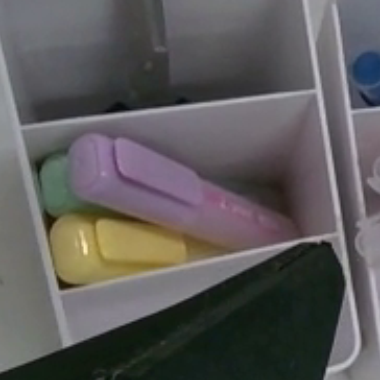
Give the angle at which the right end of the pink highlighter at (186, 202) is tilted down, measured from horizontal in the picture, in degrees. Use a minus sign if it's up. 22
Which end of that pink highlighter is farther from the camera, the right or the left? right
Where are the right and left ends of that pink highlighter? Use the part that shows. (293, 245) and (67, 153)
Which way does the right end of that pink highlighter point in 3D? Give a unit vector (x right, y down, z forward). [0.60, 0.29, 0.75]
